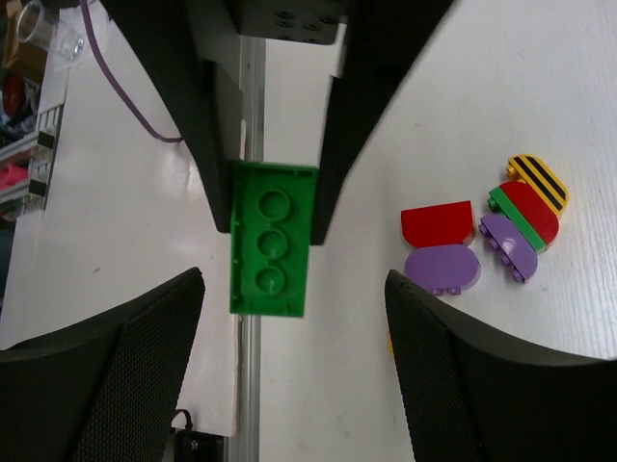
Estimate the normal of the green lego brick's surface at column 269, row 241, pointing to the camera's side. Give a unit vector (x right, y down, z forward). (0.03, 0.25, -0.97)
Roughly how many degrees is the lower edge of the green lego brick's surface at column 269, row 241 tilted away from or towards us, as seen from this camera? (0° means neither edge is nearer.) away by 16 deg
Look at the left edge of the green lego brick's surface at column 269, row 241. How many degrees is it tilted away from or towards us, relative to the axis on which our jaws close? towards by 2 deg
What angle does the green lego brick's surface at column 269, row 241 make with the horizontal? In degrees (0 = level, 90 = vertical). 41 deg
